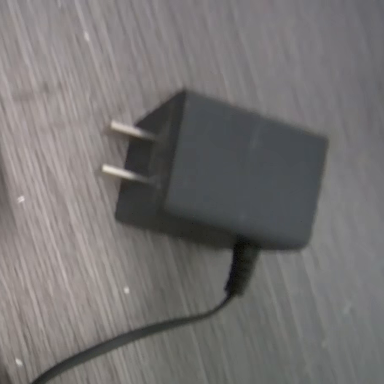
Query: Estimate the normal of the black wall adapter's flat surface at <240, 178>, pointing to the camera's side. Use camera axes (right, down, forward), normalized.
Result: x=0.65, y=-0.17, z=-0.74
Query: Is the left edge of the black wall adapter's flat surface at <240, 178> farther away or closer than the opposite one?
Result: Closer
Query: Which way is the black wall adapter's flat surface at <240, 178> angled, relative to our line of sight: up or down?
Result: Up
